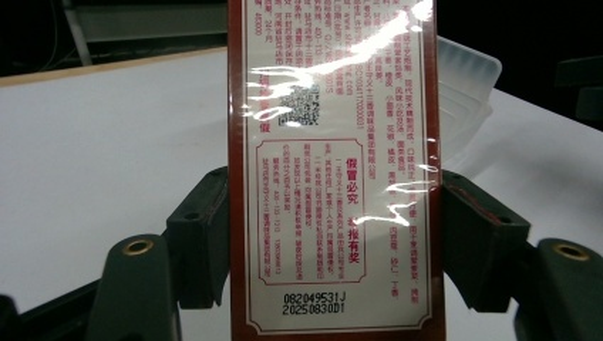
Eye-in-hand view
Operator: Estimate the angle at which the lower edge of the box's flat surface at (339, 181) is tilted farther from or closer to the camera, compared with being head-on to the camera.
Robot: 3 degrees farther
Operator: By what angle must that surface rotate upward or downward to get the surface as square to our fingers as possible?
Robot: Turn it 17 degrees down
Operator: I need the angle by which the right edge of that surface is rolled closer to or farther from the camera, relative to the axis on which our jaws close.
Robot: 1 degree farther
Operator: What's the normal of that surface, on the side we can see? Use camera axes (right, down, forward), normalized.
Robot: [0.02, 0.01, -1.00]
